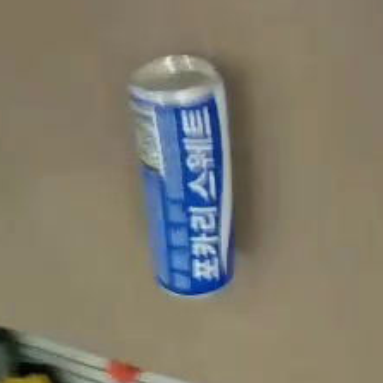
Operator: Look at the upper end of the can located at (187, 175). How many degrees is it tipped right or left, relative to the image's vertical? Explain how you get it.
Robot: Ends: upper (171, 55); lower (196, 296)
Result: 6 degrees left
